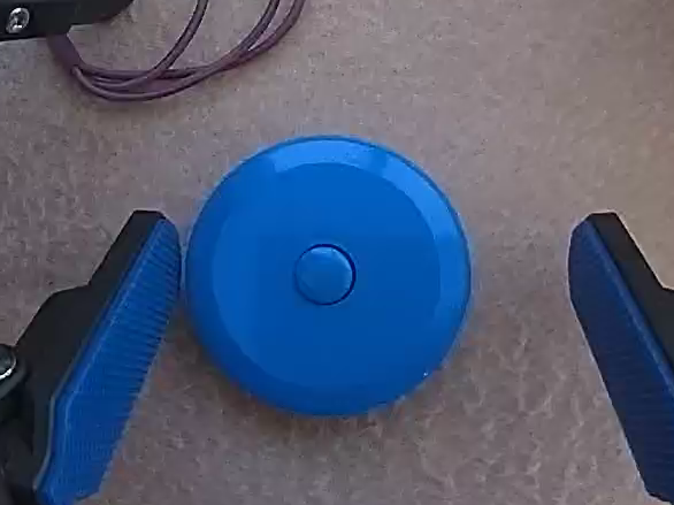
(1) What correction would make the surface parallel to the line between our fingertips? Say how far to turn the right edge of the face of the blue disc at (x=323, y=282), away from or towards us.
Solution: Turn it away from us by 1 deg
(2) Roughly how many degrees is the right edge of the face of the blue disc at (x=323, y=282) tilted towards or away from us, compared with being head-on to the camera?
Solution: Towards us by 5 deg
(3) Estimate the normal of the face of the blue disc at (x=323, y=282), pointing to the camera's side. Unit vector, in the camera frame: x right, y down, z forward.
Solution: [-0.06, -0.02, -1.00]
